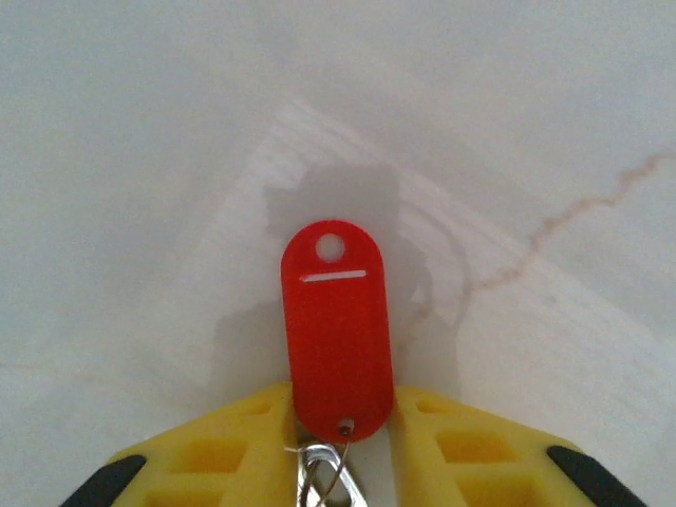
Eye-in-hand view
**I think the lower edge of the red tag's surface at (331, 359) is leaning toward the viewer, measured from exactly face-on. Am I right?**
No

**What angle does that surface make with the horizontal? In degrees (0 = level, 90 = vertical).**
2 degrees

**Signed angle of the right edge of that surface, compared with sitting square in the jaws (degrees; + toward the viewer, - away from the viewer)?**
0

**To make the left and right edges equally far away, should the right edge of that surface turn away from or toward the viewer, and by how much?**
Turn it away from the viewer by 2 degrees

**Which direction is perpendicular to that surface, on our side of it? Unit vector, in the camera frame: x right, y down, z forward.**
x=-0.01, y=0.08, z=-1.00

